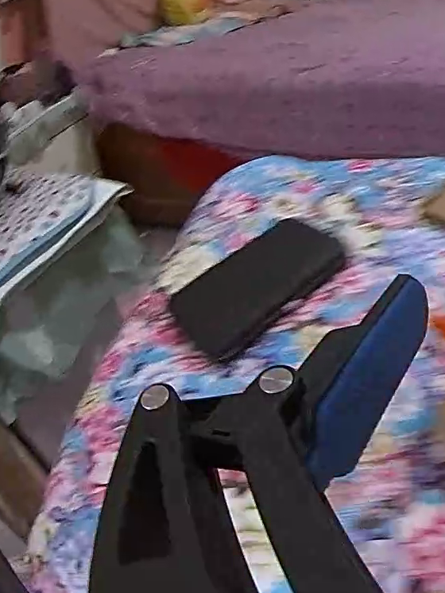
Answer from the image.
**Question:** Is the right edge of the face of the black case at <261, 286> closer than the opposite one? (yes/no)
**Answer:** yes

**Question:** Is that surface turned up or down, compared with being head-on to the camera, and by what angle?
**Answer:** up by 49 deg

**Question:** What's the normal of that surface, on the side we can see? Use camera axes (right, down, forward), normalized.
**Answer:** (-0.27, -0.72, -0.63)

